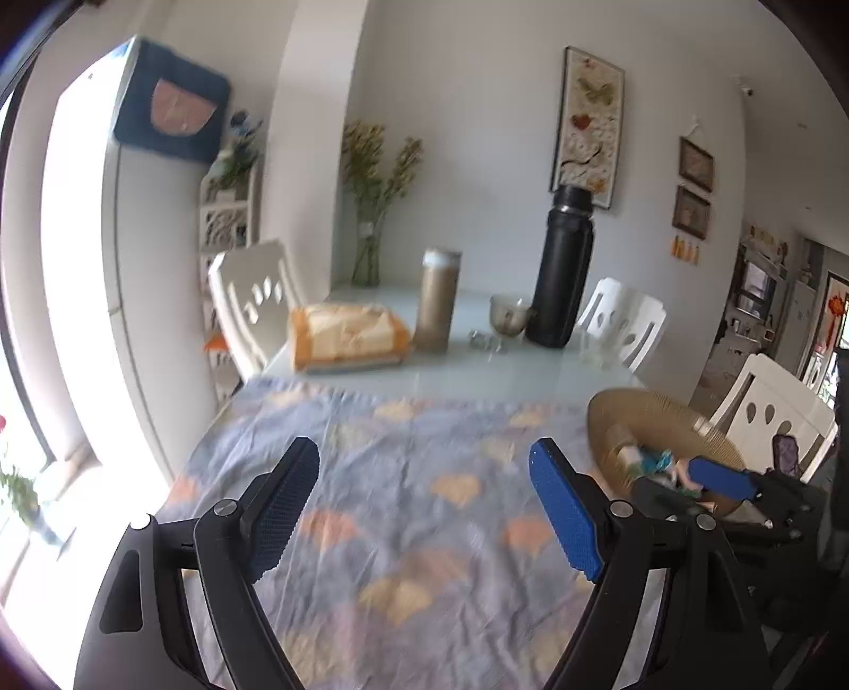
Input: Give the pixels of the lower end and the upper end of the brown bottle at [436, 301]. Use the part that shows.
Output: [429, 353] and [443, 249]
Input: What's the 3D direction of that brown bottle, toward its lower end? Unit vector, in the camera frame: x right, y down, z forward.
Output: x=-0.12, y=0.92, z=0.37
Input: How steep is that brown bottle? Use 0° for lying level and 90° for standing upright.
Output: 88°
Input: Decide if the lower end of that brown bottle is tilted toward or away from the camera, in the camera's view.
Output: away
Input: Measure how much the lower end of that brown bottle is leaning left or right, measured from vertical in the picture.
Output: left by 8°
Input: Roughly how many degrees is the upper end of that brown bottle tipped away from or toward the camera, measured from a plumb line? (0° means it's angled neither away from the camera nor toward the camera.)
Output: away by 1°
